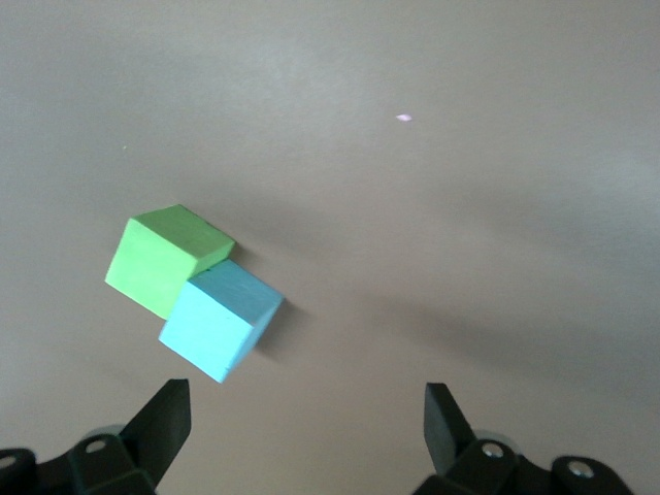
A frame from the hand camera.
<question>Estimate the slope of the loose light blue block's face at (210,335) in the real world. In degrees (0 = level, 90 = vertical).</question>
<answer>0°</answer>
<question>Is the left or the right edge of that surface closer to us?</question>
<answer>right</answer>
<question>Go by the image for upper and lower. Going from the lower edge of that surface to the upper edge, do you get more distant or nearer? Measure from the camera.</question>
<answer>nearer</answer>
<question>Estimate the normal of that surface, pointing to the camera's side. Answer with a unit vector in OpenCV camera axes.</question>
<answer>[-0.23, 0.22, -0.95]</answer>
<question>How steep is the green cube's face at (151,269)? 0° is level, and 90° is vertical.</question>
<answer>0°</answer>
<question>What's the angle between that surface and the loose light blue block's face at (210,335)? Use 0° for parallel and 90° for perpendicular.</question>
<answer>1°</answer>
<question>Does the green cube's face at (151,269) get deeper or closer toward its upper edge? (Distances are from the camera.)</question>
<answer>closer</answer>
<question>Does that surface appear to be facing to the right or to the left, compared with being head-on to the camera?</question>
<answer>left</answer>
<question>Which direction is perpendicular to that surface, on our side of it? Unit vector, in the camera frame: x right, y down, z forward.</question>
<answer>[-0.22, 0.24, -0.95]</answer>
